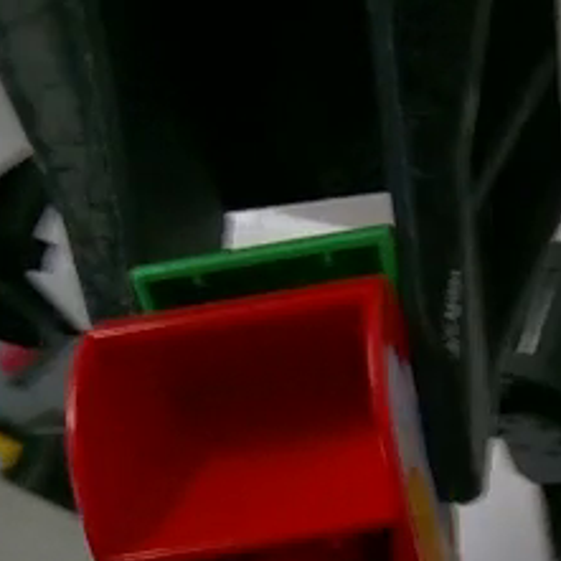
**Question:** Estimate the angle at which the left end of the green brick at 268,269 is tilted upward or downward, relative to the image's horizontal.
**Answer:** downward by 10°

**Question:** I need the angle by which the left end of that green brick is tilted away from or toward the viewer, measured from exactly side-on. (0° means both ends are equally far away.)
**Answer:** away from the viewer by 13°

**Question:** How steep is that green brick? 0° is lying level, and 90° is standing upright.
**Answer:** 33°

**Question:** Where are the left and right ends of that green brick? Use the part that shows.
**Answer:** 135,292 and 395,246

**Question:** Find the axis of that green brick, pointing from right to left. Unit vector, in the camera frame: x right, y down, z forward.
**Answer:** x=-0.96, y=0.20, z=0.21

